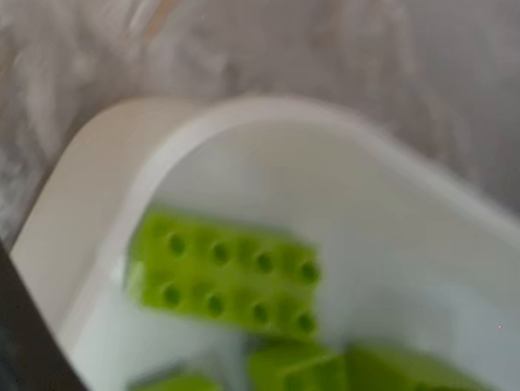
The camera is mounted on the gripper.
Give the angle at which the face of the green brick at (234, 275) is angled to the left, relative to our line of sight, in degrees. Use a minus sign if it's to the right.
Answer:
-38
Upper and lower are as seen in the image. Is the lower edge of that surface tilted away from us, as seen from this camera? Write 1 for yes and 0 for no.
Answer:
1
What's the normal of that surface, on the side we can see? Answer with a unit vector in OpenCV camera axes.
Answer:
(0.64, 0.15, -0.76)
